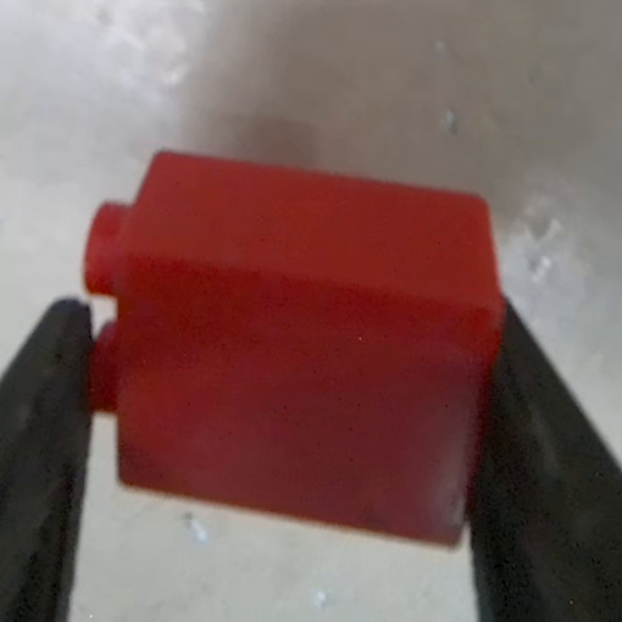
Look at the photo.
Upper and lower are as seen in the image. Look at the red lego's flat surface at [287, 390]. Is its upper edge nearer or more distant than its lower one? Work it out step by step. Normal (right, down, forward): [-0.11, 0.67, -0.74]
Result: nearer
